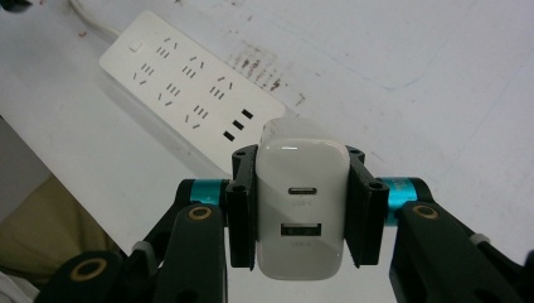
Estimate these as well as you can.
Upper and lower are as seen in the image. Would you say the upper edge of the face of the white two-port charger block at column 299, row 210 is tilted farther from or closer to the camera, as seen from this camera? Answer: closer
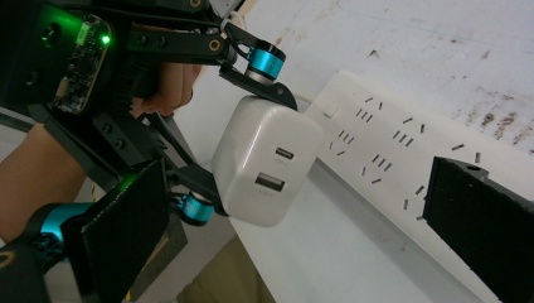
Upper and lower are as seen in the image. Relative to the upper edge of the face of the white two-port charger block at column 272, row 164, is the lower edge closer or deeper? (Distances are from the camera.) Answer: deeper
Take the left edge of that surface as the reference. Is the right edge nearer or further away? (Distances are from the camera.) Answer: further away
